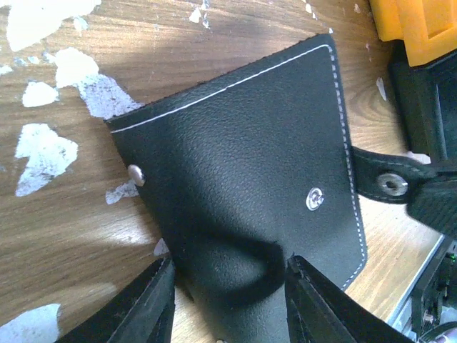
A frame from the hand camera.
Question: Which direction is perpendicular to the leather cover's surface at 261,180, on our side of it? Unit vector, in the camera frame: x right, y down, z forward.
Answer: x=0.50, y=0.18, z=-0.85

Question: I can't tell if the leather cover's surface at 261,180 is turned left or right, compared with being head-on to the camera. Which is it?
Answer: Right.

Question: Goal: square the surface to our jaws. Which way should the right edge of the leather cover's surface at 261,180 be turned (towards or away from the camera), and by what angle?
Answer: Turn it 30° towards the camera.

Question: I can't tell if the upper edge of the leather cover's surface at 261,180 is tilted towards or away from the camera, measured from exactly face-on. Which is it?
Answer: Towards.

